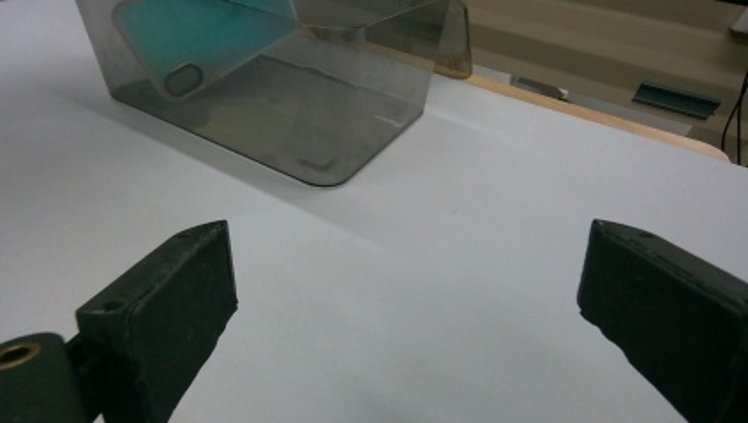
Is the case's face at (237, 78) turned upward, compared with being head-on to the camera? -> nope
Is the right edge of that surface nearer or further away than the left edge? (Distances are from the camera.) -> nearer
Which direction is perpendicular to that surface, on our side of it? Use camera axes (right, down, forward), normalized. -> [-0.46, 0.53, -0.71]
